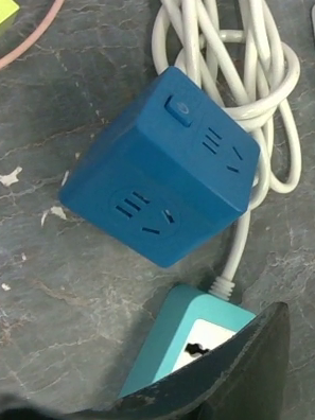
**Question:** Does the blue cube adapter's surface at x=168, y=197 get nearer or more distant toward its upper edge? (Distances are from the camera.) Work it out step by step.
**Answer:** Normal (right, down, forward): [-0.25, 0.61, -0.75]
Result: Nearer

